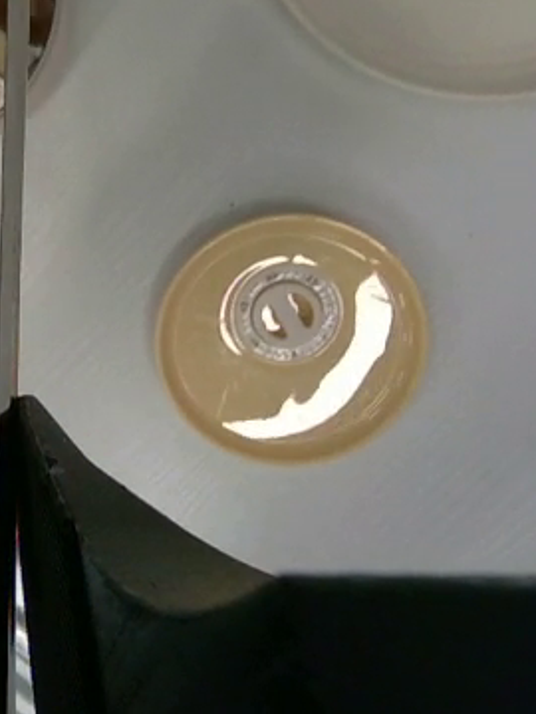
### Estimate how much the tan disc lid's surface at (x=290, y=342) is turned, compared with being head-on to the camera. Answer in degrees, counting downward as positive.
13

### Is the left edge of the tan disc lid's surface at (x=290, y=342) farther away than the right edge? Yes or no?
no

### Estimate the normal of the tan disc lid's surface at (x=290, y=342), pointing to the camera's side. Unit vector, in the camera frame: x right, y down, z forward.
[0.16, 0.25, -0.96]

